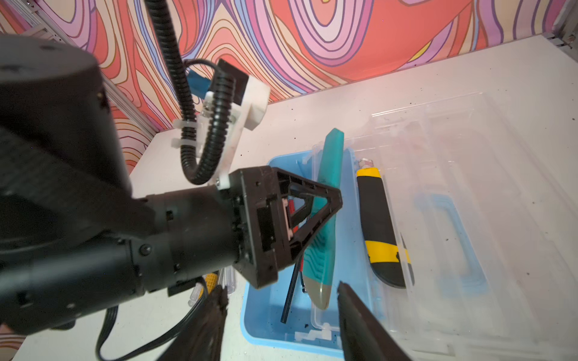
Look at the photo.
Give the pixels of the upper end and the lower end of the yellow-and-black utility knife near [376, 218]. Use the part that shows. [364, 158] and [390, 288]
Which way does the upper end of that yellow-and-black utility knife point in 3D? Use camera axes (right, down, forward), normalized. (0.08, -0.78, 0.63)
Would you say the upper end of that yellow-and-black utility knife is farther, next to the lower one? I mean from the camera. Yes.
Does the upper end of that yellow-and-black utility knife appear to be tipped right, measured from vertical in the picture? No.
